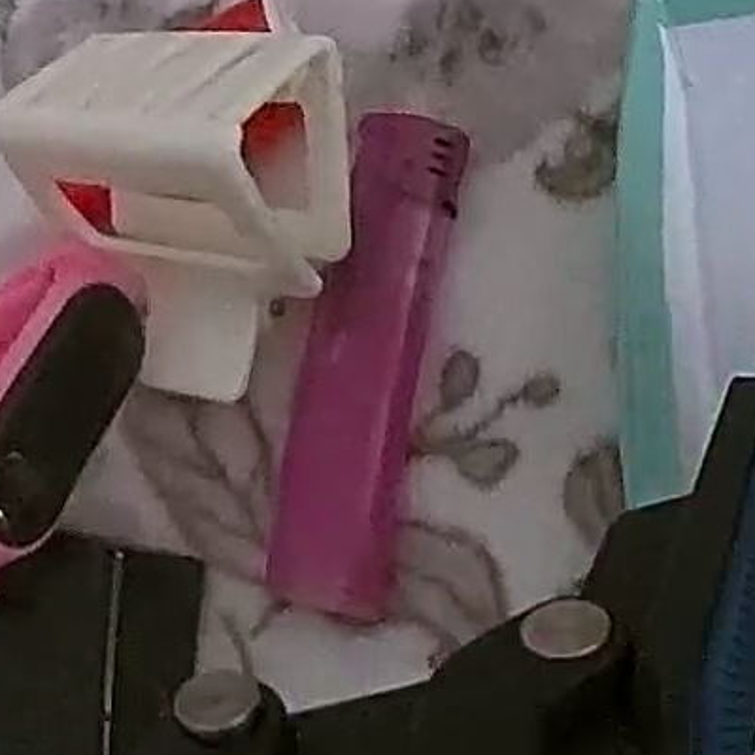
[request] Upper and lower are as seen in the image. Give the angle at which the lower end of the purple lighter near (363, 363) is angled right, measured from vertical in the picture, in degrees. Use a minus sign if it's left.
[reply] -12
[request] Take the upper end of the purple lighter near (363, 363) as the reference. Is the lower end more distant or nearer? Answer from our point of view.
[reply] Nearer.
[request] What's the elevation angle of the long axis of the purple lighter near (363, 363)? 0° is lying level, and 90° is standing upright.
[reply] 2°.
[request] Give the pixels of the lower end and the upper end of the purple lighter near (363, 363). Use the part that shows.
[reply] (319, 612) and (424, 116)
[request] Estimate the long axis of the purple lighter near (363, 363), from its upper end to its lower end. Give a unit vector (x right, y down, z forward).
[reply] (-0.23, 0.96, -0.14)
